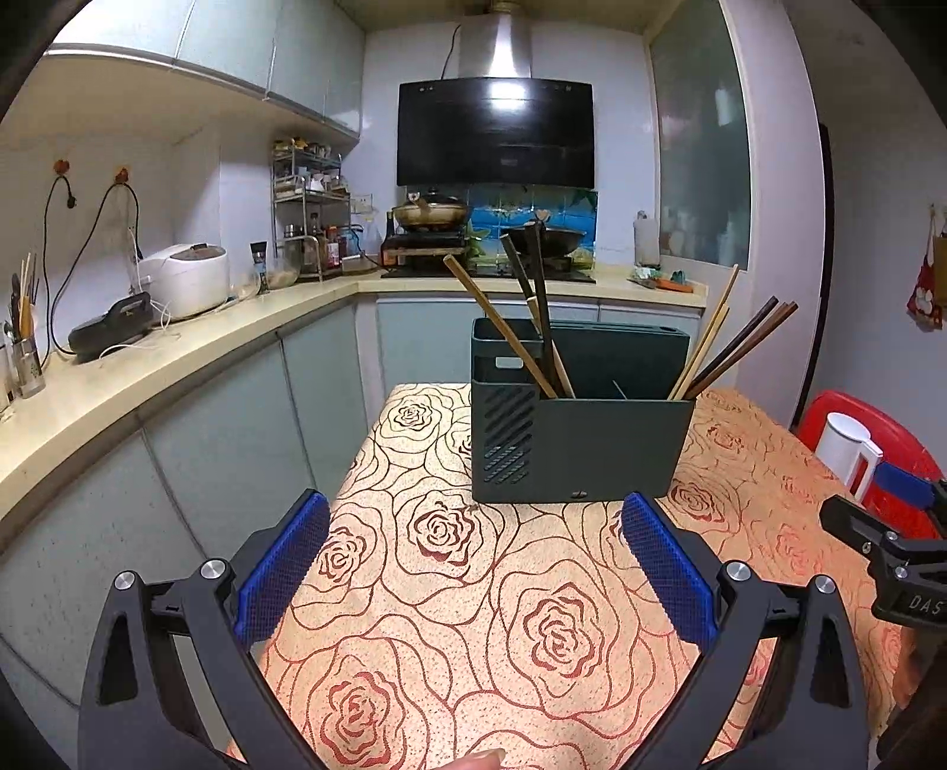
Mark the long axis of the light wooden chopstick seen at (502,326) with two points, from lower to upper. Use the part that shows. (555,398) and (447,256)
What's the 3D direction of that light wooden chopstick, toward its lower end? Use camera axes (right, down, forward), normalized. x=0.57, y=0.61, z=0.55
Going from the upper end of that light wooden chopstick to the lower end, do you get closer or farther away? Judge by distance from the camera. farther away
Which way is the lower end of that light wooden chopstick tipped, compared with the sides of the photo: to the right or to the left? to the right
